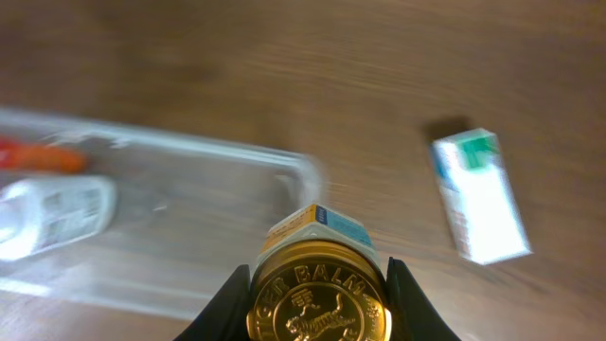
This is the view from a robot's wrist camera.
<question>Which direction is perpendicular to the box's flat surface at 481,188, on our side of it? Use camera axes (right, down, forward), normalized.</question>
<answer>x=-0.06, y=-0.07, z=-1.00</answer>
